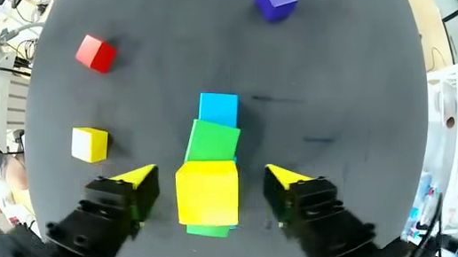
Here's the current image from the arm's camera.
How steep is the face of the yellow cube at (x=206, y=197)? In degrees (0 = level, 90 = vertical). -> 2°
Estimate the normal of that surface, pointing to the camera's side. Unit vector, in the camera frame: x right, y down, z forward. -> (0.01, 0.03, -1.00)
